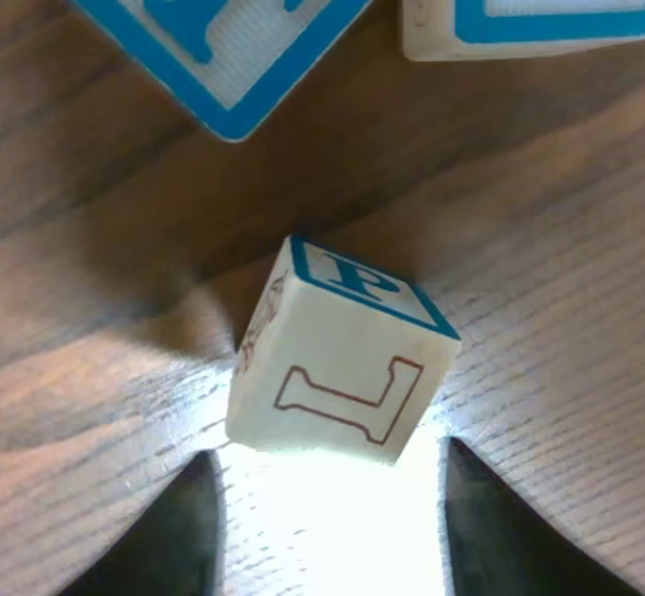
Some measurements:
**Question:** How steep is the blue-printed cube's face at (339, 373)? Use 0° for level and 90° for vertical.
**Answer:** 6°

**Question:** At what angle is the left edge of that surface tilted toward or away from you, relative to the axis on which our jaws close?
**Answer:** toward by 8°

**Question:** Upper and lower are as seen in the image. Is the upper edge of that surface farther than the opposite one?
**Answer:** no

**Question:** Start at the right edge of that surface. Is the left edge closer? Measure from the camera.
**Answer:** yes

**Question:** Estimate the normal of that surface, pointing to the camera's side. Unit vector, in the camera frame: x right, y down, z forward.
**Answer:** [0.15, 0.26, -0.95]

